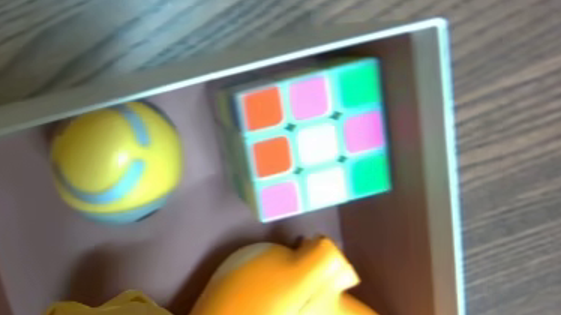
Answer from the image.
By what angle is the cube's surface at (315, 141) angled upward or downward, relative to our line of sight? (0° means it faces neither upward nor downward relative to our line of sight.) 12° down
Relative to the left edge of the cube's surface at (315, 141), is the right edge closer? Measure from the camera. no
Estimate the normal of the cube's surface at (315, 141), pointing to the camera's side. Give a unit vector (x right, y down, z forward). (0.34, 0.22, -0.92)
